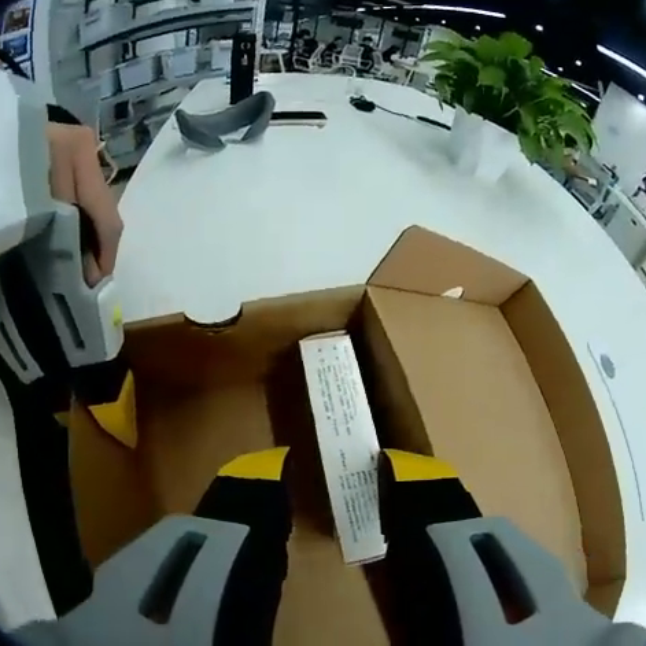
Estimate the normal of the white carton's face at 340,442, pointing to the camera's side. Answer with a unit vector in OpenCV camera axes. x=0.07, y=-0.53, z=-0.84
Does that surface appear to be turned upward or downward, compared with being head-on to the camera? upward
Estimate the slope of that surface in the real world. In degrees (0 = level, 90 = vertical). 3°
